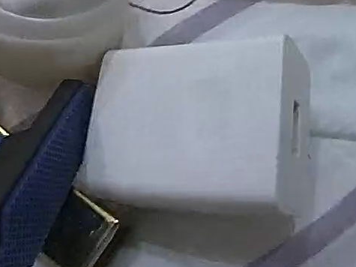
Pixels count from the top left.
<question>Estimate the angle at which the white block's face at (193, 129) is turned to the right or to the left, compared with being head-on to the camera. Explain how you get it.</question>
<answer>Normal (right, down, forward): (-0.36, -0.26, -0.90)
Result: 20° left.</answer>
